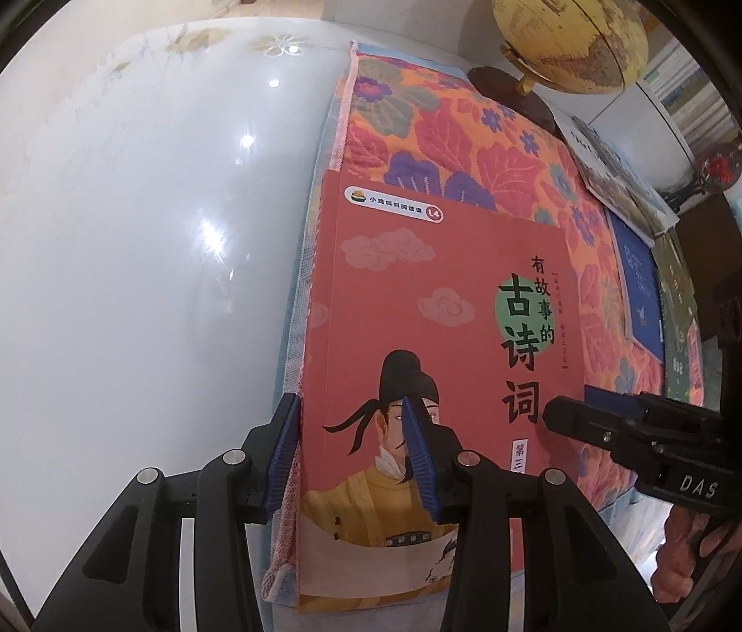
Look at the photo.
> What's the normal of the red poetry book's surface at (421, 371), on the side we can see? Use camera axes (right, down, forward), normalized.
(0.25, -0.28, -0.93)
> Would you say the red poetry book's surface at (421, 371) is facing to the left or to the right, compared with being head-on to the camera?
To the right
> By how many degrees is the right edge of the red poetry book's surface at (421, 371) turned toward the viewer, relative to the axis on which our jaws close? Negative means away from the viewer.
-10
